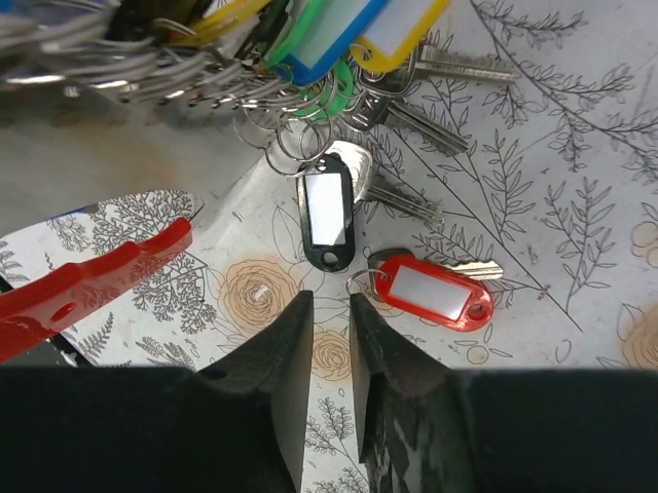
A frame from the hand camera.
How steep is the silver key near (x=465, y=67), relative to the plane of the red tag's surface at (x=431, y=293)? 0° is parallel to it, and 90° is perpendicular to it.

1 degree

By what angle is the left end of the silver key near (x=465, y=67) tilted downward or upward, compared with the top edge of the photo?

Up by 8 degrees

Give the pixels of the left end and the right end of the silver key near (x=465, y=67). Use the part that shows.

(x=416, y=60) and (x=517, y=75)

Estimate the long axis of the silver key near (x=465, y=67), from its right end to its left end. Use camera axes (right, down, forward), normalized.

(-0.98, -0.19, 0.11)

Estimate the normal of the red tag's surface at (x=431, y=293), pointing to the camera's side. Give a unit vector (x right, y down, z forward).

(-0.17, 0.23, -0.96)

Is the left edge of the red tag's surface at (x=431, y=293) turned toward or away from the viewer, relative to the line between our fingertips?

Away

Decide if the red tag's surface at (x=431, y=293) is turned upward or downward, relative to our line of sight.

Down

